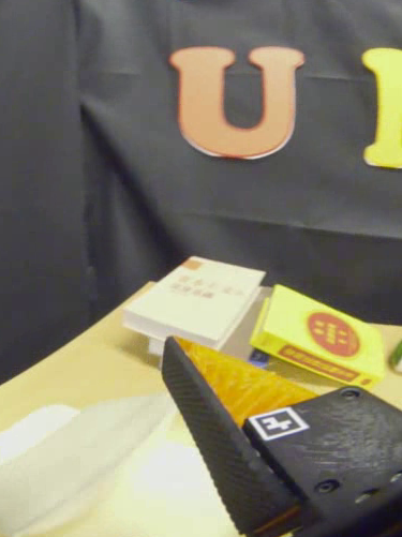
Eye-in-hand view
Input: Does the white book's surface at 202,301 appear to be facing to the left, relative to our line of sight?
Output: No
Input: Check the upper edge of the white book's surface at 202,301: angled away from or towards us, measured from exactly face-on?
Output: Away
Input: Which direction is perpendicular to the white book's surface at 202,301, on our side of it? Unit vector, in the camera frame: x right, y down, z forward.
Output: (0.09, -0.89, -0.45)
